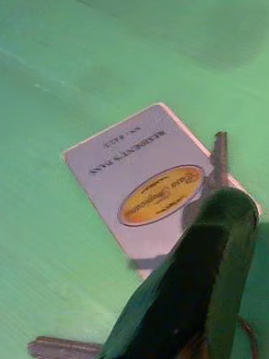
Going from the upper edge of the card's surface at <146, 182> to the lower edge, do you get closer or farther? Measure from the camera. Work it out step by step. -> Normal (right, down, forward): (-0.37, -0.53, -0.76)
Result: Closer.
